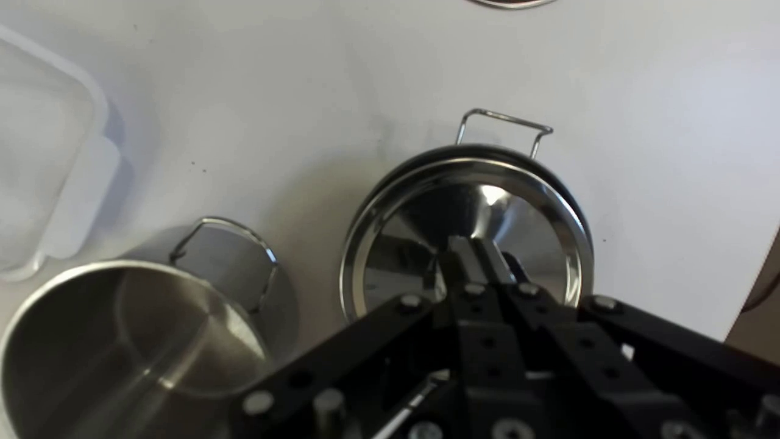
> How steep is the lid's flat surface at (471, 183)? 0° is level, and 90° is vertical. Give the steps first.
Normal (right, down, forward): (-0.06, 0.18, -0.98)
Up: (0.01, 0.16, -0.99)
Result: 4 degrees
